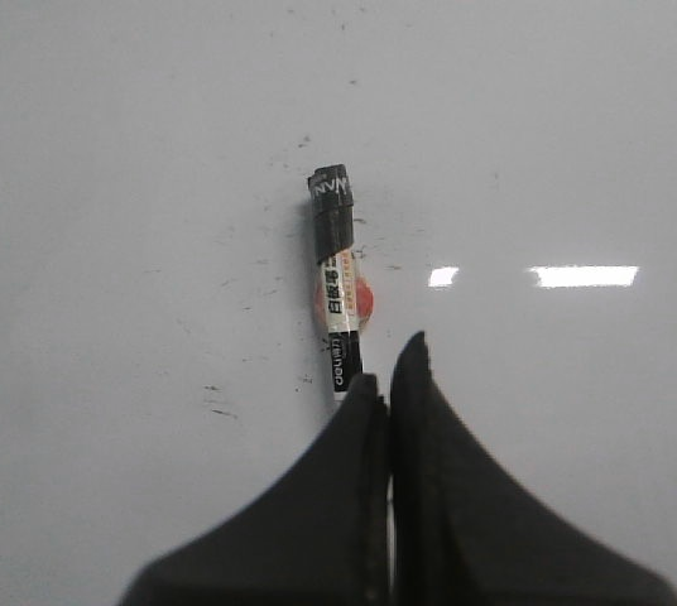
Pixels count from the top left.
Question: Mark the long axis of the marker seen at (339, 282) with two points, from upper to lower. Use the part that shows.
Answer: (330, 165) and (347, 400)

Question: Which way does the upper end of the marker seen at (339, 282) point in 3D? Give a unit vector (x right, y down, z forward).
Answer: [-0.07, -1.00, -0.05]

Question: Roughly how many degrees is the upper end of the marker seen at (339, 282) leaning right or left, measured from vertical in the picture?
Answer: left by 4 degrees

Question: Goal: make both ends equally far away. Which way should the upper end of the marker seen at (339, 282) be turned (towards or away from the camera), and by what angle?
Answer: turn it away from the camera by 1 degree

